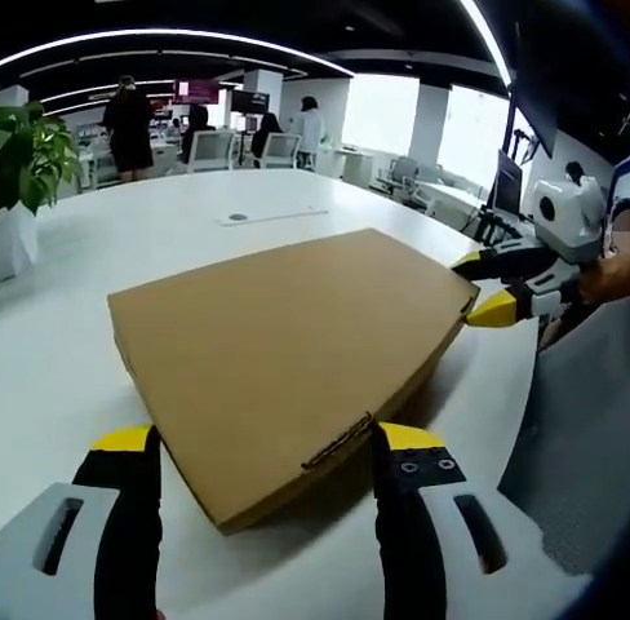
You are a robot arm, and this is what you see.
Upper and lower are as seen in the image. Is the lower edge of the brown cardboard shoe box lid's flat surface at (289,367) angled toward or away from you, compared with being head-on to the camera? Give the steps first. Normal (right, down, forward): x=0.20, y=-0.77, z=-0.61
Result: toward
